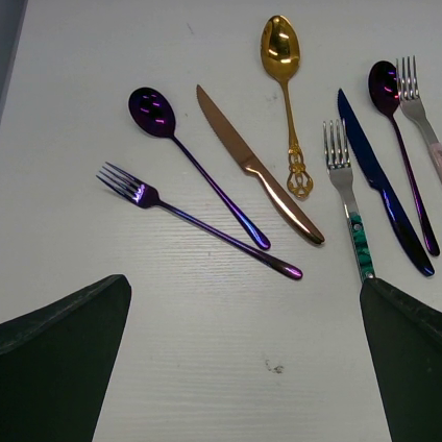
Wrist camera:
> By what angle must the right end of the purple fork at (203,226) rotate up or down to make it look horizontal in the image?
Turn it 27 degrees up
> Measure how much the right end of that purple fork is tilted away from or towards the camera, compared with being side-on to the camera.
16 degrees towards the camera
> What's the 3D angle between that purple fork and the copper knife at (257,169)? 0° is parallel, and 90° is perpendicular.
26 degrees
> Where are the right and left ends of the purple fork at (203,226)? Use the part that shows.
(301,277) and (98,171)
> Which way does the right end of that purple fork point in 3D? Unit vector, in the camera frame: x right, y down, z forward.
x=0.87, y=0.45, z=-0.22
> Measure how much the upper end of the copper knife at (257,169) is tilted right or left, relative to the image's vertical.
39 degrees left
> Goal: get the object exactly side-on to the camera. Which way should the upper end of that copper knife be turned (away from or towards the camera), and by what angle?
Turn it 24 degrees towards the camera
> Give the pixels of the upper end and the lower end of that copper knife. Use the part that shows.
(192,89) and (318,245)
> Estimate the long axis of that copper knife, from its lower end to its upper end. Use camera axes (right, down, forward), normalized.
x=-0.56, y=-0.75, z=0.34
